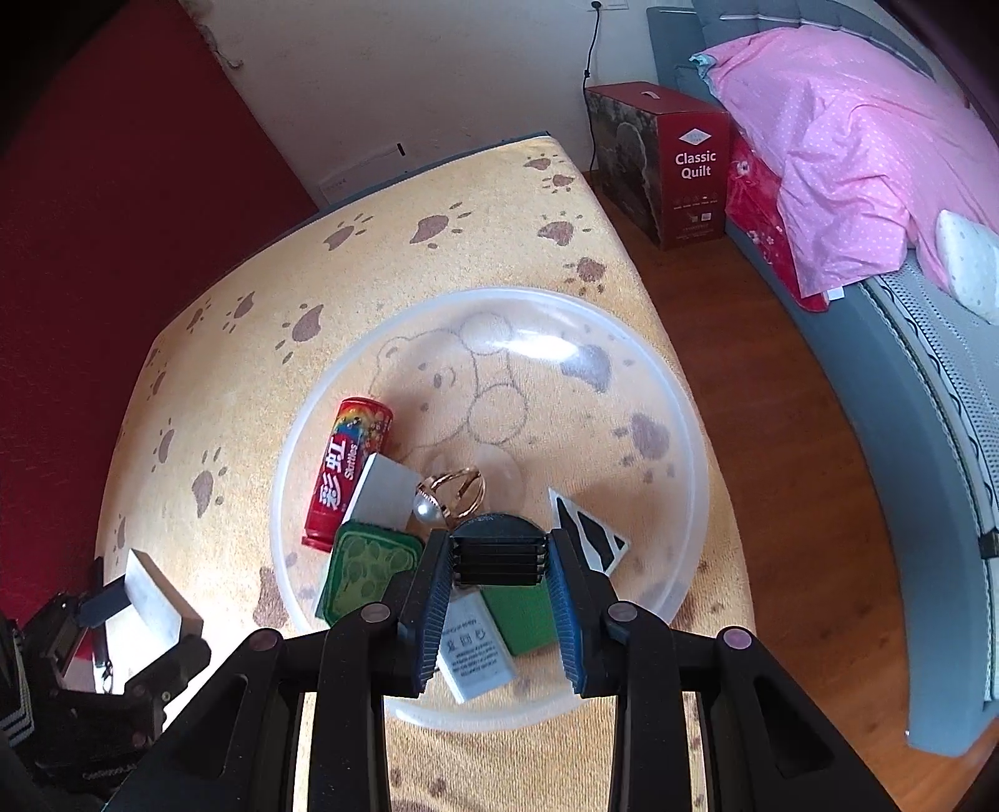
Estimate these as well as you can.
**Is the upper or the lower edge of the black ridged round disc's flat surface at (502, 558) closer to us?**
upper

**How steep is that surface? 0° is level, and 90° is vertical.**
36°

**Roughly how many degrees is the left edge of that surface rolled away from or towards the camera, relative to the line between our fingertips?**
8° away

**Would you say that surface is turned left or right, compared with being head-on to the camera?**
left

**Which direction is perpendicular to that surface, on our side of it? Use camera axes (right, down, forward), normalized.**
[-0.14, 0.12, -0.98]

